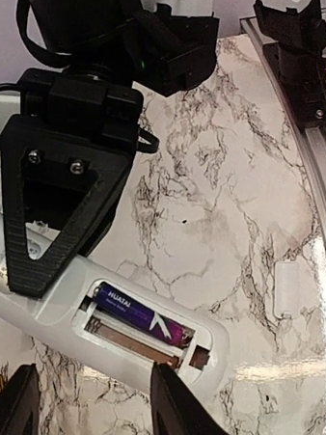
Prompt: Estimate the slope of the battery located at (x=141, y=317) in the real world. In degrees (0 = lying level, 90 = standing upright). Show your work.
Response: Ends: right (x=190, y=341); left (x=93, y=292)
Axis, left to right (right, down, forward): [0.89, 0.45, 0.05]
Up: [-0.25, -0.48, -0.84]
Result: 28 deg.

